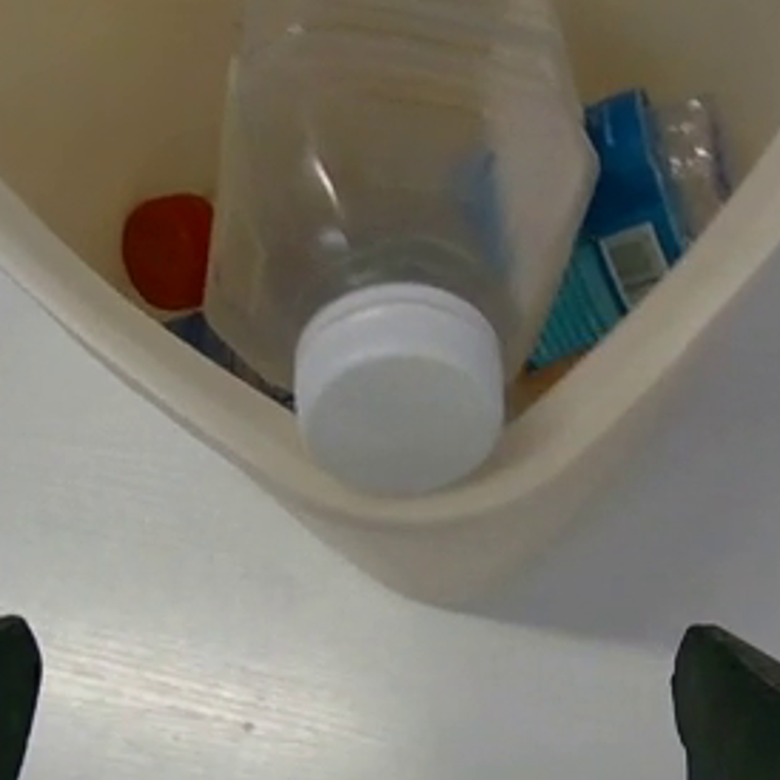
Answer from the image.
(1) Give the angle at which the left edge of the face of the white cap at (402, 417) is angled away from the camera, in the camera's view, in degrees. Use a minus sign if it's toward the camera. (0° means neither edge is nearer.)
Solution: 0
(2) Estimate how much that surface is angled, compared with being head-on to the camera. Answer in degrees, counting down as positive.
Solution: 42
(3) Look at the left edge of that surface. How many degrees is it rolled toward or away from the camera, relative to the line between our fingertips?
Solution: 0°
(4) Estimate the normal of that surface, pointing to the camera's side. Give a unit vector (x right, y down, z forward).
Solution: x=0.00, y=0.65, z=-0.76
